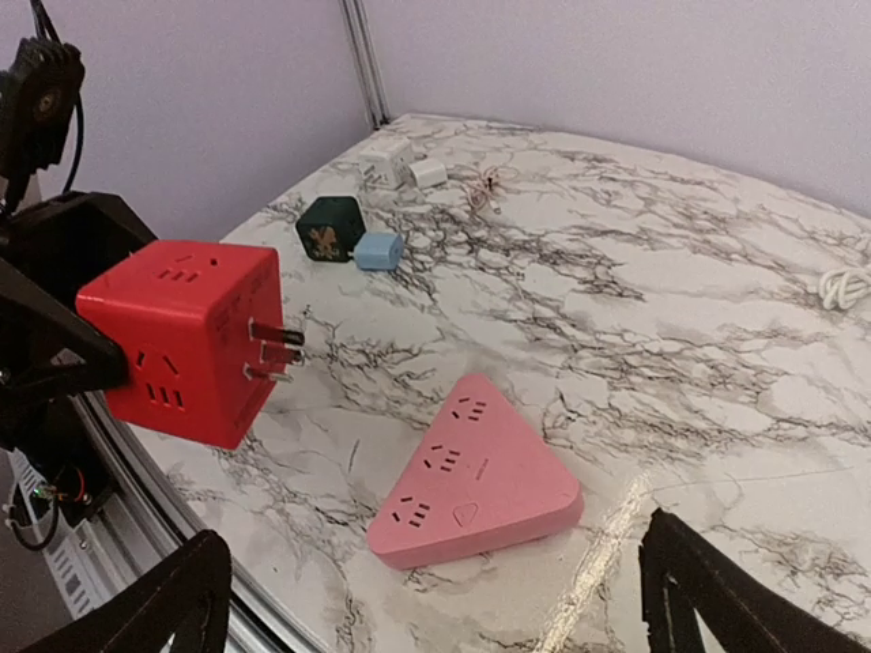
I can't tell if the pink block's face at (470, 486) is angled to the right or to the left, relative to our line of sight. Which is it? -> Left.
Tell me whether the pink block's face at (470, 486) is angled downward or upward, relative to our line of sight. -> Up.
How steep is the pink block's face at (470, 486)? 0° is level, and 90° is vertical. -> 11°.
